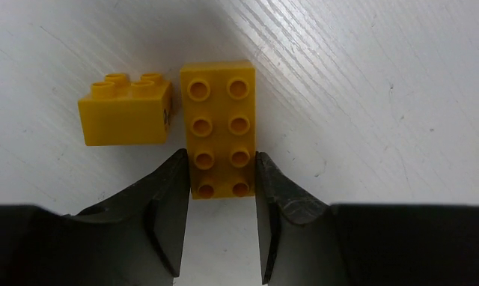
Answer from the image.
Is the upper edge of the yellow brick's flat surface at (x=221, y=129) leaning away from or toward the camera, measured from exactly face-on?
toward
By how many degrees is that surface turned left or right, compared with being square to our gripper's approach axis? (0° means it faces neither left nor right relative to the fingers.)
right by 2°
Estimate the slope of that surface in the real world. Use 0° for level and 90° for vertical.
2°
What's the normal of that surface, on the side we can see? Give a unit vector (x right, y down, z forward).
x=0.04, y=0.41, z=-0.91
